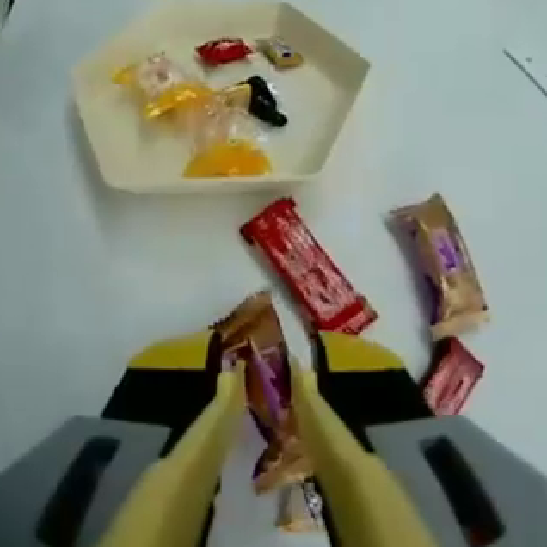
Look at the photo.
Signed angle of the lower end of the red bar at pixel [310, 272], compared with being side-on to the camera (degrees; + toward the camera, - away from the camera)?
9
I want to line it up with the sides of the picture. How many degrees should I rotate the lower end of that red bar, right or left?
Turn it left by 37°
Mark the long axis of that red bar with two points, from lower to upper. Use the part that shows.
[357, 334] and [263, 210]
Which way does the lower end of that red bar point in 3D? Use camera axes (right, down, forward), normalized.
(0.57, 0.80, -0.21)
